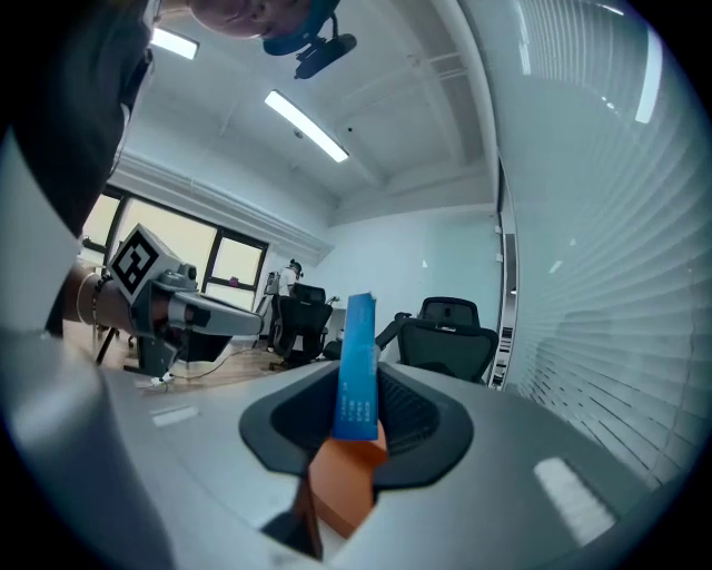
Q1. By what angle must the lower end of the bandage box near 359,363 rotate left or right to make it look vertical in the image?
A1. Turn it 3 deg right

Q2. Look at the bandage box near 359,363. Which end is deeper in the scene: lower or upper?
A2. The upper end

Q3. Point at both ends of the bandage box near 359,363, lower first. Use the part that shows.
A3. 355,441 and 363,293

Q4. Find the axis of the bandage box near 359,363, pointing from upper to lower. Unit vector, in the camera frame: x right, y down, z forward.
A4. (-0.06, 0.75, -0.66)

